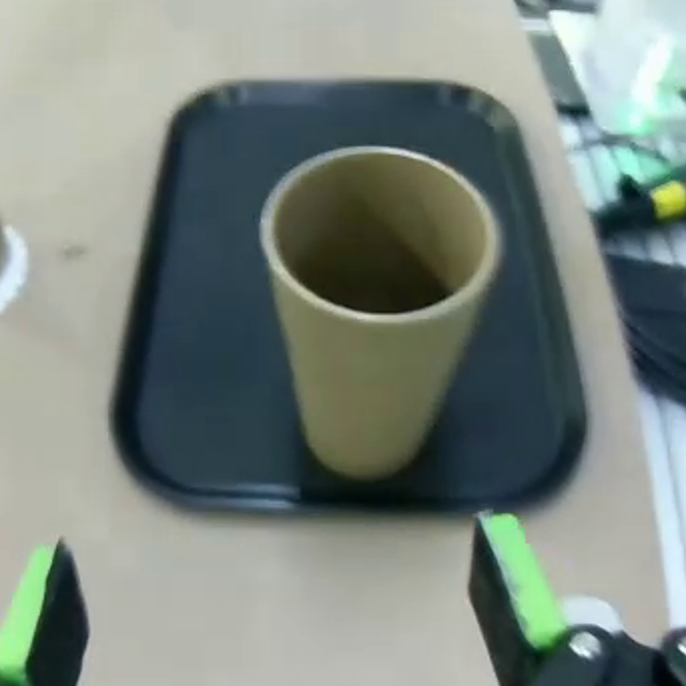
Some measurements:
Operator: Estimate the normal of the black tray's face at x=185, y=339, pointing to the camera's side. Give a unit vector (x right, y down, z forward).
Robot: [0.02, -0.54, -0.84]
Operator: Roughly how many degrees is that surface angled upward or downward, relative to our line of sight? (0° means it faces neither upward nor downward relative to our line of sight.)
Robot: Upward by 33°
